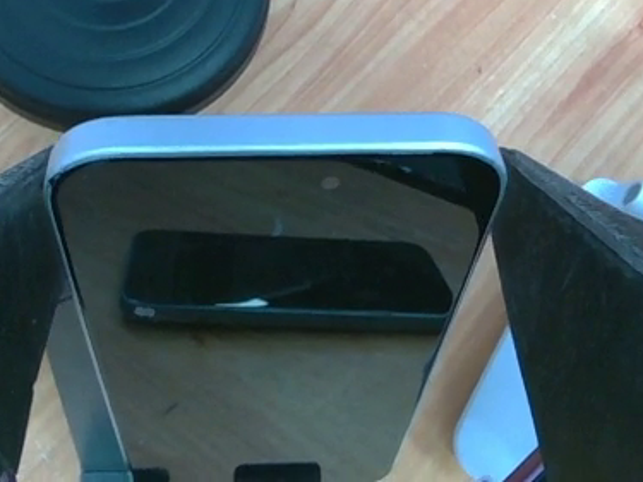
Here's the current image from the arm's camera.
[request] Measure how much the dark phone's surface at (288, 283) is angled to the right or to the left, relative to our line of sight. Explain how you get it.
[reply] Normal (right, down, forward): [0.03, 0.83, -0.56]
Result: Right by 1 degree
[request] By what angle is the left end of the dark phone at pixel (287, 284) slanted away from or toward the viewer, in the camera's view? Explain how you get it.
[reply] Ends: left (122, 279); right (453, 289)
Axis, right to left (right, down, forward): [-0.99, -0.03, -0.10]
Result: Toward by 3 degrees
